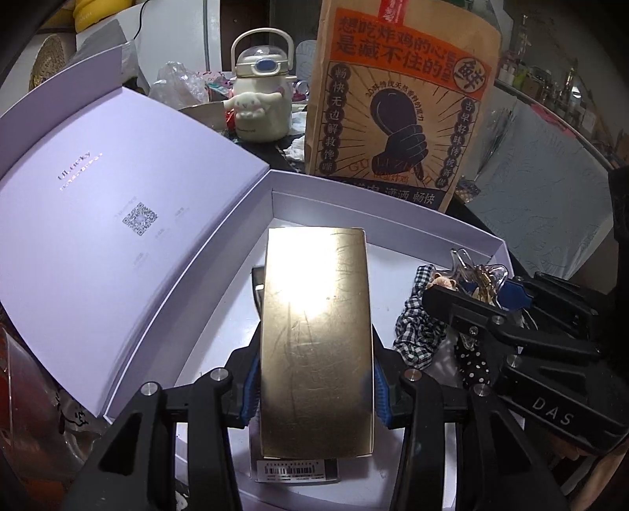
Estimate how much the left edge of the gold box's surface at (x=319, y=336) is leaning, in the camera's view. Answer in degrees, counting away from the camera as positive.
-4
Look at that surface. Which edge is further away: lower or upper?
upper
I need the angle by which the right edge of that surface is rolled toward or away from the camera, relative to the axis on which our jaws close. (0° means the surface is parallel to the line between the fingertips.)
away by 2°
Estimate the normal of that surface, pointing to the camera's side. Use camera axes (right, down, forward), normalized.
x=0.05, y=-0.51, z=-0.86
